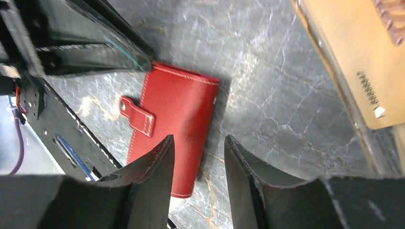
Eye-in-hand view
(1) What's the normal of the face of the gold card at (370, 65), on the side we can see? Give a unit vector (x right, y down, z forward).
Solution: x=-0.60, y=0.18, z=-0.78
